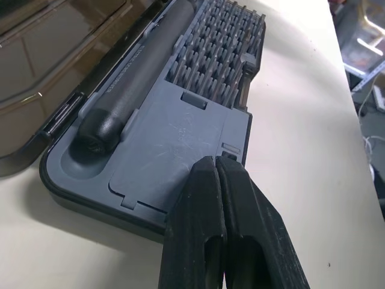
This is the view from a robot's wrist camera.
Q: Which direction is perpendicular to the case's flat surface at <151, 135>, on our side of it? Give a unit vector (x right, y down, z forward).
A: [0.22, -0.56, -0.80]
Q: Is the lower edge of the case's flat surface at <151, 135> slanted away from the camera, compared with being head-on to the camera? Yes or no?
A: No
